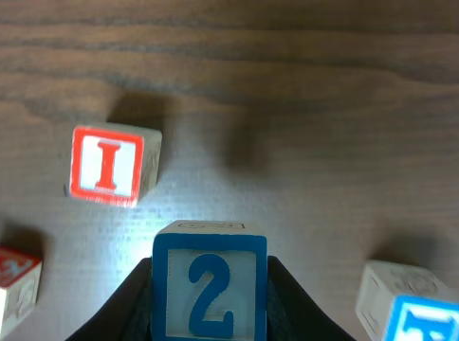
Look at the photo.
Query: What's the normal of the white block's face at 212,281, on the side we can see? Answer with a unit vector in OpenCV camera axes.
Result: (0.02, -0.05, -1.00)
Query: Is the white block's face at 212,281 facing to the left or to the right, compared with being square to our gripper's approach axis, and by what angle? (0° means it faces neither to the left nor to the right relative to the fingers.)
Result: 4 deg left.
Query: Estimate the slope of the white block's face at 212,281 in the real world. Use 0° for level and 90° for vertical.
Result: 13 deg.
